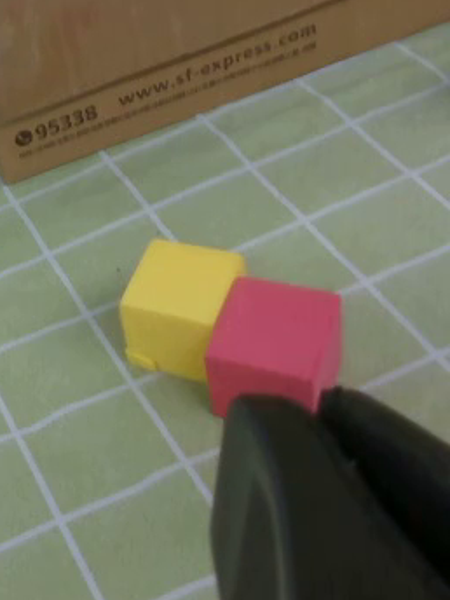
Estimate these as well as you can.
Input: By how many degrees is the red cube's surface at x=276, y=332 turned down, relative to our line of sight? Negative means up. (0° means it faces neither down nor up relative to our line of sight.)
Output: -37
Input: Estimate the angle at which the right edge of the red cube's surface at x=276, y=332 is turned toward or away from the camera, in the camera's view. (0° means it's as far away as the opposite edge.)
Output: toward by 2°
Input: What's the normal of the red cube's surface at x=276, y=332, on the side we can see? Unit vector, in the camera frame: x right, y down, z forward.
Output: (-0.06, -0.63, -0.78)
